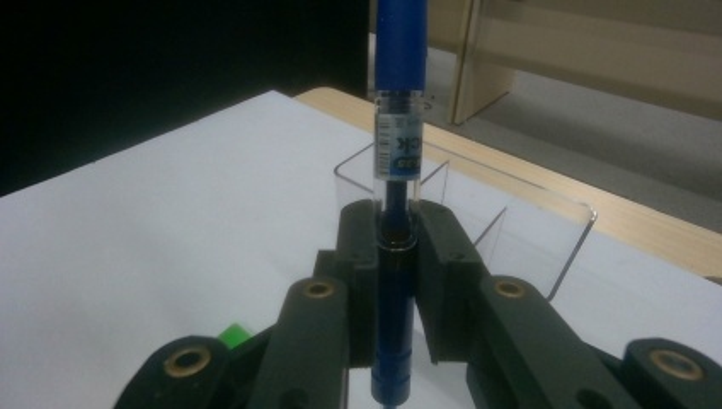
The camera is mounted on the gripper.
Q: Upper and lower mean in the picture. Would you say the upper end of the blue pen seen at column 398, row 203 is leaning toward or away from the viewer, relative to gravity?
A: Away
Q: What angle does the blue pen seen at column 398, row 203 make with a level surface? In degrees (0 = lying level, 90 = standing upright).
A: 62 degrees
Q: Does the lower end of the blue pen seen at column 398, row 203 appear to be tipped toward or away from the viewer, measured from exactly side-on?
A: Away
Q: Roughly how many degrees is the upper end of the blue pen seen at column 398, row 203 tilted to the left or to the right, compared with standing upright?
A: Left by 4 degrees
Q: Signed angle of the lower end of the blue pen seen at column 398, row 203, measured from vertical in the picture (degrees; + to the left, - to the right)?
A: 1
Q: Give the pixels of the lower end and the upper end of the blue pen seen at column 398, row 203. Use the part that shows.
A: column 395, row 407 and column 400, row 0
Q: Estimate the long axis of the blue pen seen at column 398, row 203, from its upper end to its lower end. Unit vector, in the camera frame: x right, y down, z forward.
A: [0.01, 0.98, 0.21]
